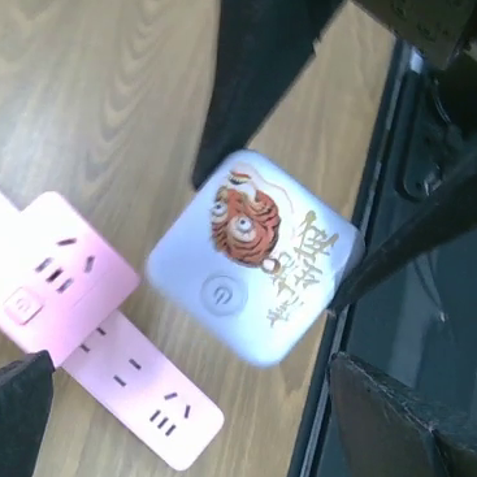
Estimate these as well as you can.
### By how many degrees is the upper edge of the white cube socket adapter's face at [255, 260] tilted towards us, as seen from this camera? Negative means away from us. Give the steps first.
Normal (right, down, forward): (0.00, -0.16, -0.99)
Result: -7

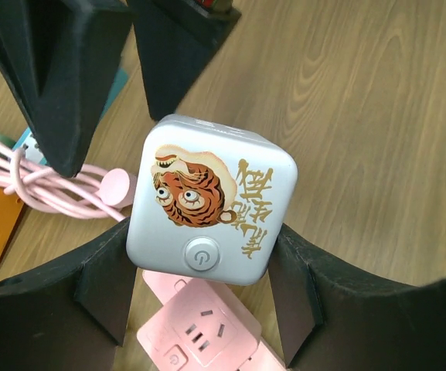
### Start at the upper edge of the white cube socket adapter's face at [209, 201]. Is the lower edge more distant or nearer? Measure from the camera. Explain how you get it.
Normal (right, down, forward): (0.10, 0.28, -0.96)
Result: more distant

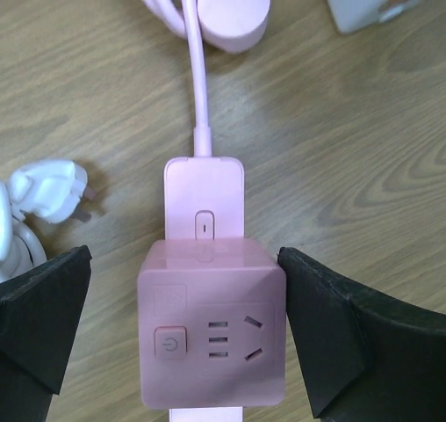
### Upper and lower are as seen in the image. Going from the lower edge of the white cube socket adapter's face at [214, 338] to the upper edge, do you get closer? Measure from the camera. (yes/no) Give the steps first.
Normal (right, down, forward): (0.13, 0.09, -0.99)
Result: yes

